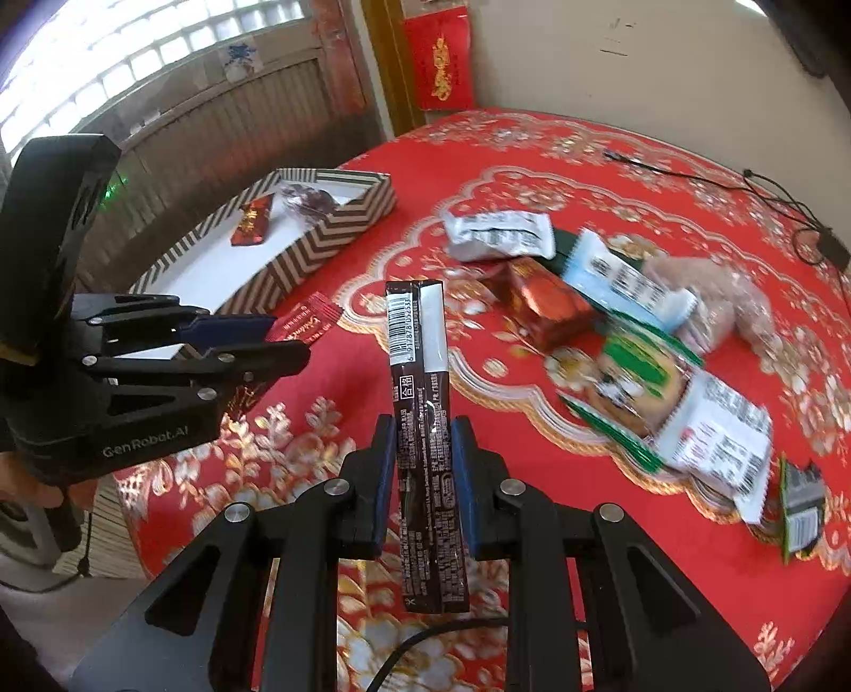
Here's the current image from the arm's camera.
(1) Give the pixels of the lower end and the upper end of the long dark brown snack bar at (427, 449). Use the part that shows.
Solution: (440, 614) and (413, 280)
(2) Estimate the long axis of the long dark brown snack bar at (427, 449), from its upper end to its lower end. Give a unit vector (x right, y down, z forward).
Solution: [0.08, 0.88, -0.46]
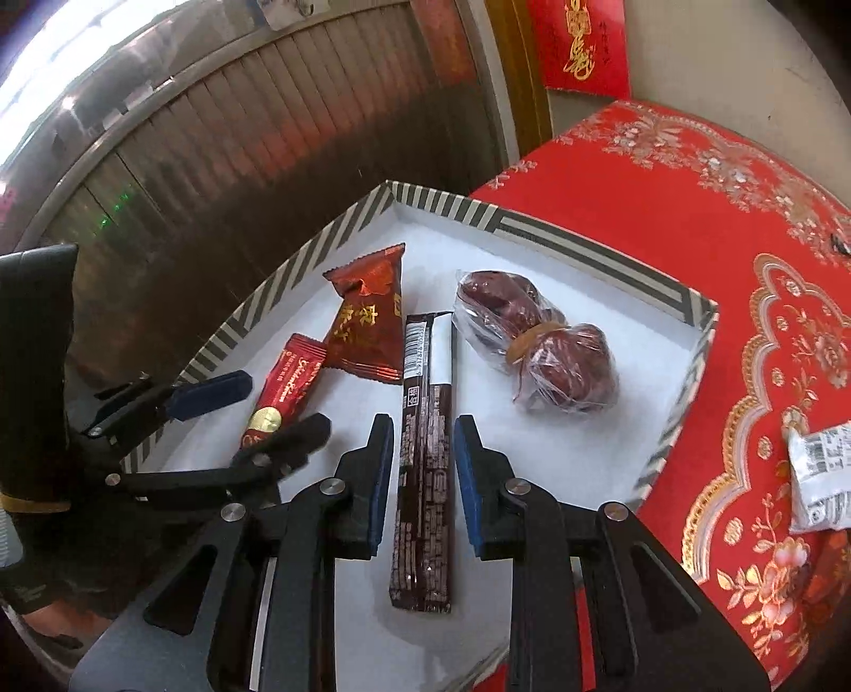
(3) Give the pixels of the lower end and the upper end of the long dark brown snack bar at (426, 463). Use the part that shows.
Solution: (421, 612) and (430, 312)
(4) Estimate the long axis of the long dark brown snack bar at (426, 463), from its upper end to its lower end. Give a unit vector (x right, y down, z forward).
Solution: [-0.03, 0.85, -0.52]
